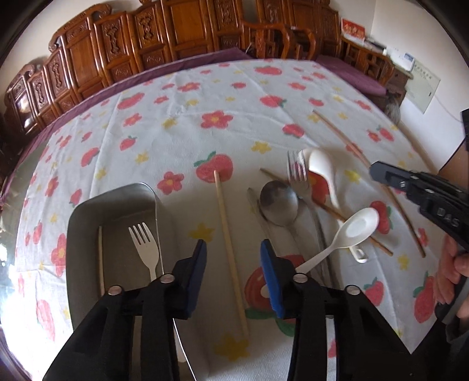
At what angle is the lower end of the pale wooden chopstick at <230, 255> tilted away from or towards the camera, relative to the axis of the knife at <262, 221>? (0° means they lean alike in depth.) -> 0°
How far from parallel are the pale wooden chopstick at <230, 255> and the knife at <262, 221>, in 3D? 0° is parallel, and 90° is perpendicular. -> 9°
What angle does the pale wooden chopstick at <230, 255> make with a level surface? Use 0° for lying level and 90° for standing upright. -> 0°
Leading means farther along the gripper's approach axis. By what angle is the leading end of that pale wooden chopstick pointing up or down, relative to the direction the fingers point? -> 46° up
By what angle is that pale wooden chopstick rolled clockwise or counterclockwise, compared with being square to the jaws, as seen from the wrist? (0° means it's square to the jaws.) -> 14° counterclockwise
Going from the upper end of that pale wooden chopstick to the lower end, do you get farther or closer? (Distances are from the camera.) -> closer
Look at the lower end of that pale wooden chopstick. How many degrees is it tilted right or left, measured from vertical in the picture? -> 11° right
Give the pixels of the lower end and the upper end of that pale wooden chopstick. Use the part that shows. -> <247, 338> and <216, 170>
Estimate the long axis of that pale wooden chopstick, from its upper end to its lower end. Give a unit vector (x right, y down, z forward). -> x=0.18, y=0.84, z=-0.52
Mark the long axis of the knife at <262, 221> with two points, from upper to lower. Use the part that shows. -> <247, 188> and <277, 255>
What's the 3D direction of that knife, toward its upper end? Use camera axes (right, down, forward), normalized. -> x=-0.34, y=-0.79, z=0.51
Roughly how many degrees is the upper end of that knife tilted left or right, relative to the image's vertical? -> 25° left
